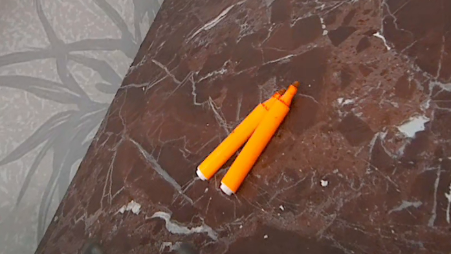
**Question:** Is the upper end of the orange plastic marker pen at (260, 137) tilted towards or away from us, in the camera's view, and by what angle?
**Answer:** Away from us by 6 degrees.

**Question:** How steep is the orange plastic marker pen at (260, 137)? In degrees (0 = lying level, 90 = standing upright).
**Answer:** 0 degrees.

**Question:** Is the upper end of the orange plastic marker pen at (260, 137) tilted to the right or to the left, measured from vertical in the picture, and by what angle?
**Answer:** To the right by 32 degrees.

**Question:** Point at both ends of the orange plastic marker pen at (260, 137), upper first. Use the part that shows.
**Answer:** (295, 81) and (225, 193)

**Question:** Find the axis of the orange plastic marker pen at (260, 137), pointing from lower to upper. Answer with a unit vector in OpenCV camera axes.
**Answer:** (0.58, -0.81, 0.07)

